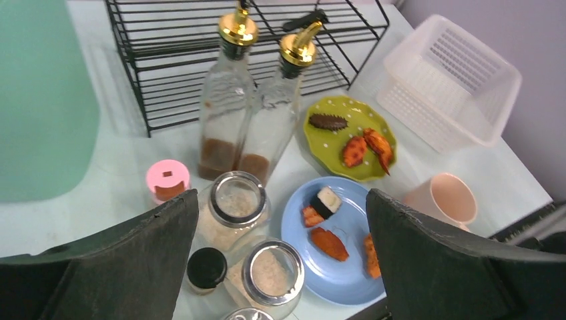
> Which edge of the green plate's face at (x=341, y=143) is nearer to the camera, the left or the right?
left
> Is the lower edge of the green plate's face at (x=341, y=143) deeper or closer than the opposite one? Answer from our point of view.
closer
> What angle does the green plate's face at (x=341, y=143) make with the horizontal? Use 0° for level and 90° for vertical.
1°
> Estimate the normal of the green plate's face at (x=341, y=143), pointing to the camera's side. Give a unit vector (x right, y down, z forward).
(0.27, -0.47, -0.84)
